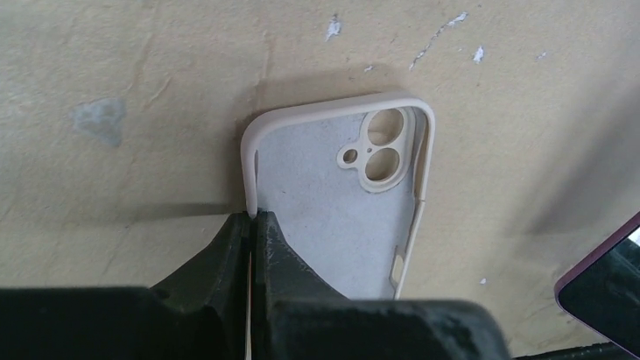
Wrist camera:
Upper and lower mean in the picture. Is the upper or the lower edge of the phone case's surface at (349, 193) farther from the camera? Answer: lower
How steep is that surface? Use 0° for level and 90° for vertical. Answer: 4 deg
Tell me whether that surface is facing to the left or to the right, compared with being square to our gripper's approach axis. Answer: right
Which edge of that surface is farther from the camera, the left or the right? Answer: right
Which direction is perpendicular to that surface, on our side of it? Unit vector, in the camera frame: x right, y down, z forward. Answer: (0.35, 0.52, -0.78)
